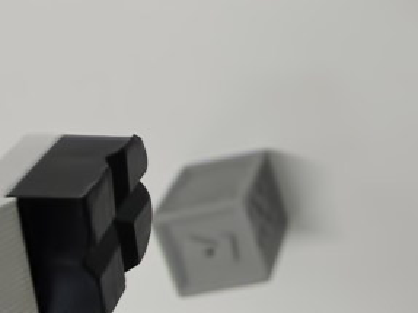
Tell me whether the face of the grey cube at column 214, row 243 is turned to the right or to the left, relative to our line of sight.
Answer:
Left
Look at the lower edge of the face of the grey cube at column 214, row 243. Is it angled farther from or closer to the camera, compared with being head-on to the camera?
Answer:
Farther
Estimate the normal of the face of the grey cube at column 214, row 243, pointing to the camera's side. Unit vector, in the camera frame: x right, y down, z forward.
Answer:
[-0.29, 0.55, -0.78]
